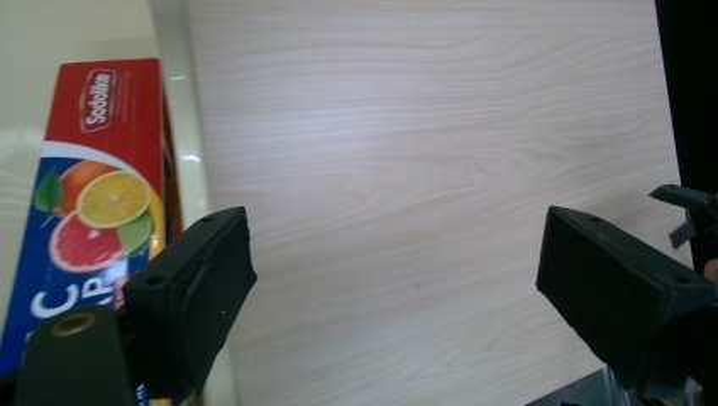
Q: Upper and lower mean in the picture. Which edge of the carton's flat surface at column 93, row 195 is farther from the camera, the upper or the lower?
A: The upper edge
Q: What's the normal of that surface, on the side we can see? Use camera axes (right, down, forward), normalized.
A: (0.13, -0.58, -0.81)
